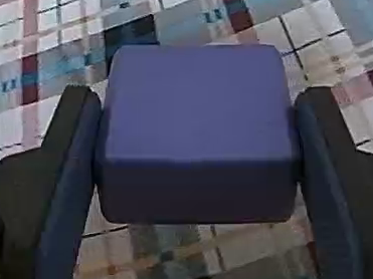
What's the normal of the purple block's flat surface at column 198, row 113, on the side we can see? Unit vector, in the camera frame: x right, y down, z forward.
x=0.03, y=-0.65, z=-0.76
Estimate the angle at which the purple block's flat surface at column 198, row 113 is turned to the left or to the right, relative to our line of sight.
3 degrees right
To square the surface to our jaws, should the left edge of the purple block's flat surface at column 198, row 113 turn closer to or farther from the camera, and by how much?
turn it 2 degrees farther from the camera
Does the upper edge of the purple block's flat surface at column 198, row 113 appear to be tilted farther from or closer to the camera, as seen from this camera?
farther
